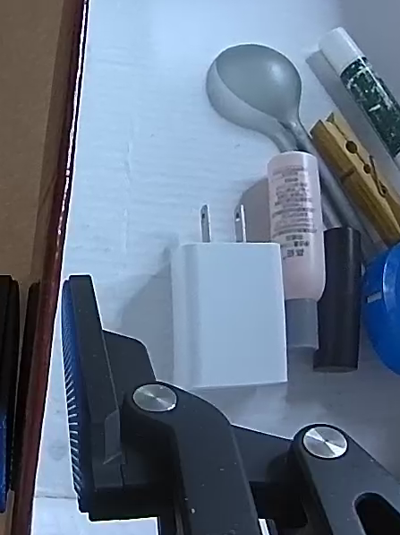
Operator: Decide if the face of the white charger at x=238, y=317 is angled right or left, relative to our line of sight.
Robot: right
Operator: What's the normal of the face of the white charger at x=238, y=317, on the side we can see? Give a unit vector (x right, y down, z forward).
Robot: [0.25, -0.20, -0.95]
